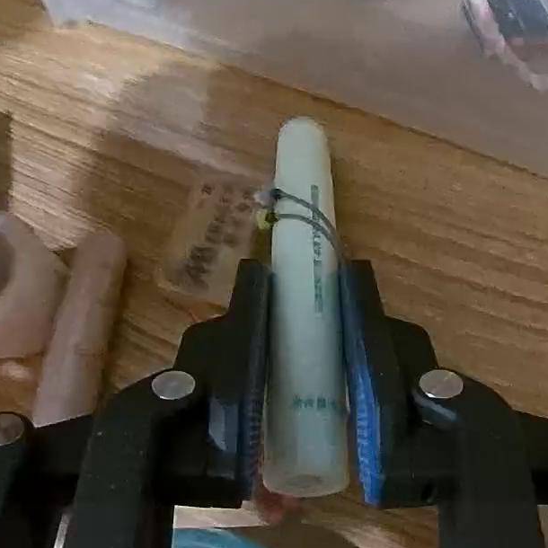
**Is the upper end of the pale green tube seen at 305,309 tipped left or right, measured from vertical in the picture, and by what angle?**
1 degree left.

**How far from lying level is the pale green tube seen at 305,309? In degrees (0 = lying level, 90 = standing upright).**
14 degrees.

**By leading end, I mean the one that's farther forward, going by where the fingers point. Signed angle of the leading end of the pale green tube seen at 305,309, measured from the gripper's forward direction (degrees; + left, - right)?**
0

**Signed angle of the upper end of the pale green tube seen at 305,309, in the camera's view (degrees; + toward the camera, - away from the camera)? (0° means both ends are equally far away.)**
-41

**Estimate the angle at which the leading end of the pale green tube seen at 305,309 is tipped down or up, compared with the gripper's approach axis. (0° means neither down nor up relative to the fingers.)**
22 degrees up.

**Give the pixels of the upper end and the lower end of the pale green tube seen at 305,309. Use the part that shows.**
303,118 and 307,497

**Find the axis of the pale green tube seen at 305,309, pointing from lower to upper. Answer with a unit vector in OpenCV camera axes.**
x=0.03, y=-0.77, z=0.64

